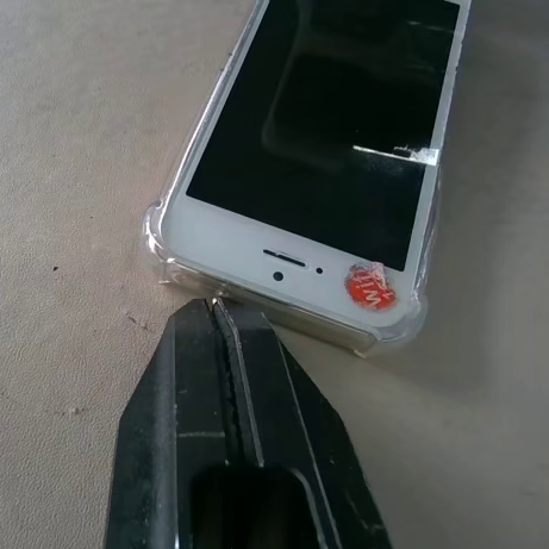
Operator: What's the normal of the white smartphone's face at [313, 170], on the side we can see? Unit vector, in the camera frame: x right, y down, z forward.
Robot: (0.22, -0.39, -0.90)
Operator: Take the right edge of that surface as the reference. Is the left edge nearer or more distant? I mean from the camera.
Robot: nearer
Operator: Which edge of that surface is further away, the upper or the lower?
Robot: the upper edge
